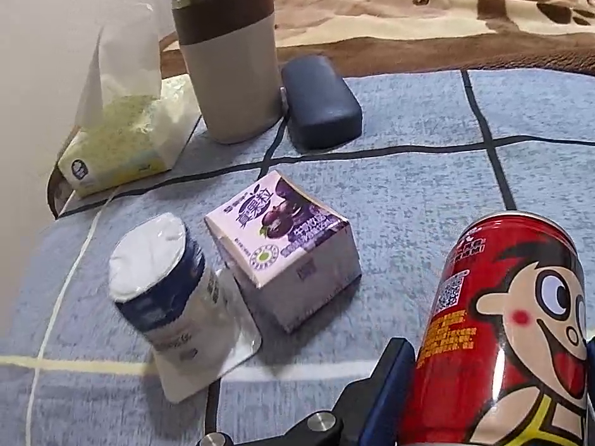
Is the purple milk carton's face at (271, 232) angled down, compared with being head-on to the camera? no
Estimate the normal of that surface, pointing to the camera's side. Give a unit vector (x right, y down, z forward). x=-0.32, y=-0.73, z=-0.60
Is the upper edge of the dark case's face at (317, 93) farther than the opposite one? yes
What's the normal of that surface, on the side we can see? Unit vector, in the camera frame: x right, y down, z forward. x=-0.25, y=-0.69, z=-0.68
